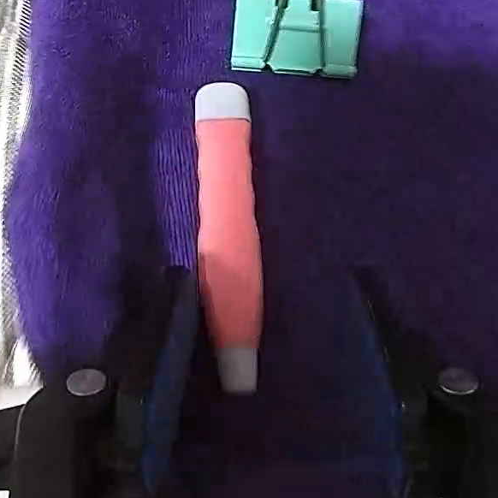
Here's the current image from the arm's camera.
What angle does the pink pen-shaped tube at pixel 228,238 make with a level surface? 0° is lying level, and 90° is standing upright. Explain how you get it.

Ends: lower 237,393; upper 221,83
Axis, upper to lower (right, down, forward): [0.06, 0.96, -0.29]
Up: [0.04, -0.29, -0.96]
Result: 0°

